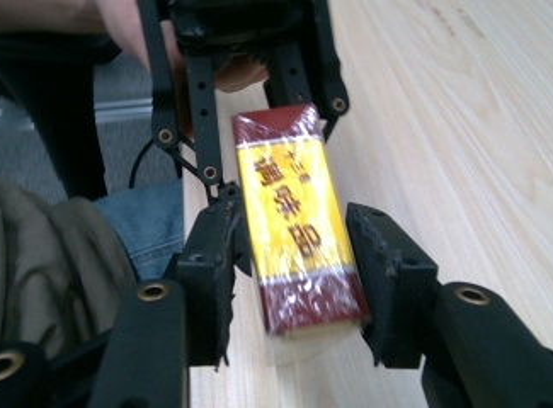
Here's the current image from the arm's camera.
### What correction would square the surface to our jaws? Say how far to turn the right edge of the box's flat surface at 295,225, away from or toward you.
turn it 1 degree away from me

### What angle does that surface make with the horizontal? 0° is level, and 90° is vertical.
14 degrees

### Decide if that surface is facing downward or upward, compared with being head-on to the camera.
upward

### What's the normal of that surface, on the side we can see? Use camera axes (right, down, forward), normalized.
(0.04, -0.34, -0.94)

